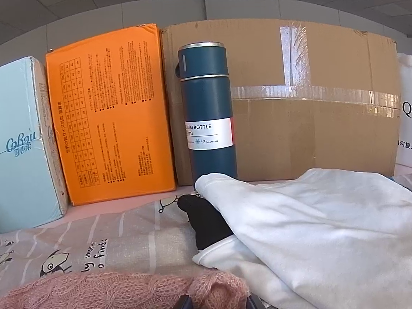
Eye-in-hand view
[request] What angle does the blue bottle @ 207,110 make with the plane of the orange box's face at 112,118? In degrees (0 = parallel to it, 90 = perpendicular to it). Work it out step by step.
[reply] Ends: lower 215,180; upper 198,42
Axis, upper to lower (right, down, forward): (0.13, 0.97, 0.19)
Other normal: (0.02, 0.18, -0.98)
Result: 1°
